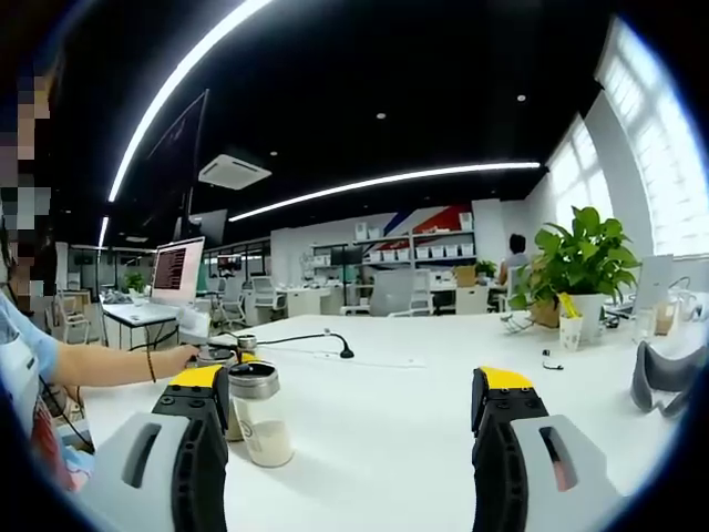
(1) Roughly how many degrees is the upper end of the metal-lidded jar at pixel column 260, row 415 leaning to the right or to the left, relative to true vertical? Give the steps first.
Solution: Ends: upper column 250, row 362; lower column 274, row 467
Axis, lower to upper (right, down, forward): (-0.05, -1.00, 0.08)
Up: (-0.04, -1.00, 0.04)
Result: 0 deg
